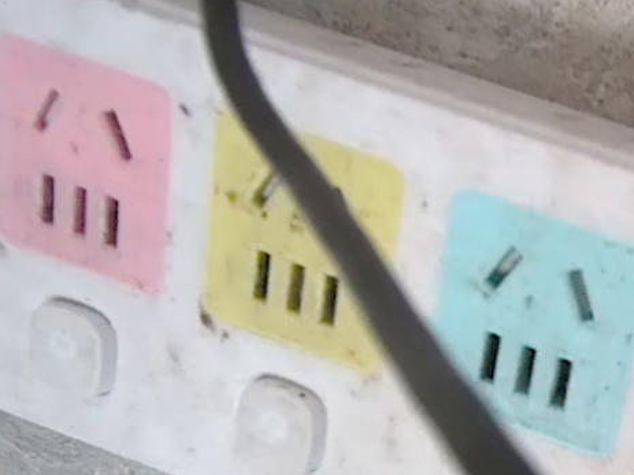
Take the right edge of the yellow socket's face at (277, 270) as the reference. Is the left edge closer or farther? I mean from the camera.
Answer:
Farther.
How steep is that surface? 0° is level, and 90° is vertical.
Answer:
0°.
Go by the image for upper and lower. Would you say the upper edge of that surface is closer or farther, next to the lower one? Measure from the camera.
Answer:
Closer.
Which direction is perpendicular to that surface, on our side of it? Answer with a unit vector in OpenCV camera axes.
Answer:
x=-0.60, y=0.14, z=-0.79
